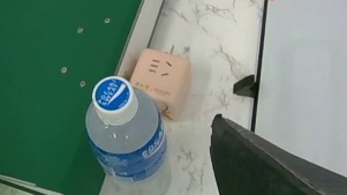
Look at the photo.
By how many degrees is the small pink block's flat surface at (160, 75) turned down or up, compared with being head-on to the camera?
27° up
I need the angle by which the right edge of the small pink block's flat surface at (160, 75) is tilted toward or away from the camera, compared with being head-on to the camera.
2° toward
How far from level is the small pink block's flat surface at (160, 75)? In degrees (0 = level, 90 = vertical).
2°
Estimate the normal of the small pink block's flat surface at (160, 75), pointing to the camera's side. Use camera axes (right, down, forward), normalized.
[0.00, -0.41, -0.91]
